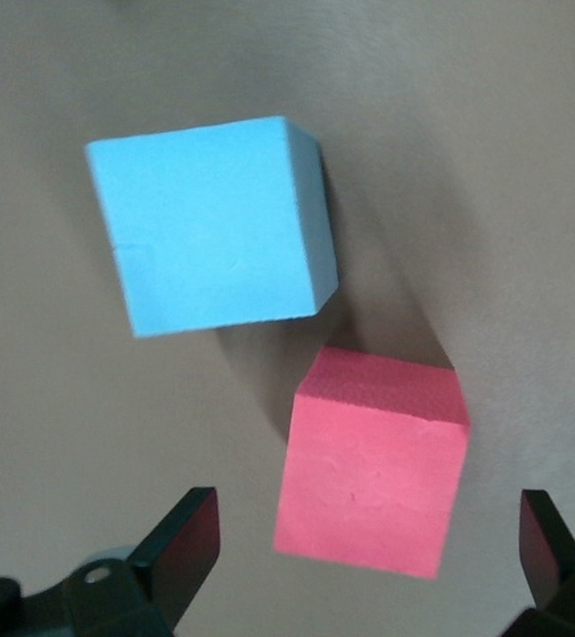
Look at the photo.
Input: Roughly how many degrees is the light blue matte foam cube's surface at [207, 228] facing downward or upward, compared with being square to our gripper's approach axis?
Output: down by 8 degrees
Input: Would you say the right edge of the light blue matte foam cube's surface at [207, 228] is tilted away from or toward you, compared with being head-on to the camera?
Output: toward
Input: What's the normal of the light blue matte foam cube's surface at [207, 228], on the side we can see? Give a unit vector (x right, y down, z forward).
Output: x=-0.22, y=0.22, z=-0.95
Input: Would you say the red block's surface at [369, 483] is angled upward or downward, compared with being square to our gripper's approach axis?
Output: down
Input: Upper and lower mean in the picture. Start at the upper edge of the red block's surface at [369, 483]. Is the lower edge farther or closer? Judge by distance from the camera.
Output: farther
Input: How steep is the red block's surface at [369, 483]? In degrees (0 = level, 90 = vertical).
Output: 1 degree
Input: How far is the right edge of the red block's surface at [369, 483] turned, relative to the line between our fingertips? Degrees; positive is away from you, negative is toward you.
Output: 0
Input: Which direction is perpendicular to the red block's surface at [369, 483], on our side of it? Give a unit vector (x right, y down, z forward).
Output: x=-0.21, y=0.22, z=-0.95
